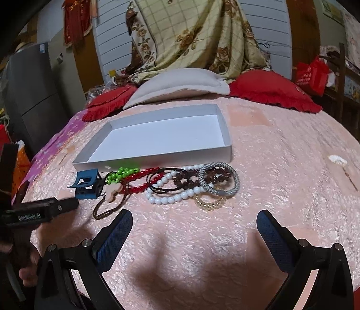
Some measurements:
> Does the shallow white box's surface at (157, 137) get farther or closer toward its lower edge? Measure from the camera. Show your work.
Normal (right, down, forward): (-0.18, -0.78, -0.60)
Result: closer
